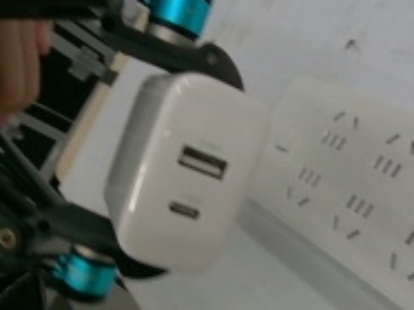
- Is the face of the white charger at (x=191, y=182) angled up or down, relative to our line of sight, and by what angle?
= 12 deg down.
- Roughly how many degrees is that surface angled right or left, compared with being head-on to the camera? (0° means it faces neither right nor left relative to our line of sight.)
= 10 deg right.
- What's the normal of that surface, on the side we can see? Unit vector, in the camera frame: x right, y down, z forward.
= (0.21, 0.16, -0.97)
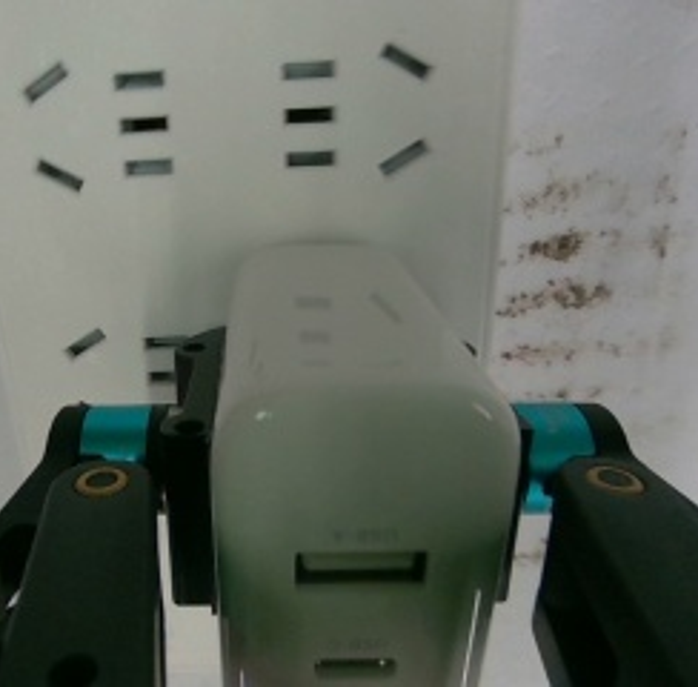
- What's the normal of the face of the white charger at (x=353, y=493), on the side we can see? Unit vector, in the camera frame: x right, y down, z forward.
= (0.13, 0.35, -0.93)
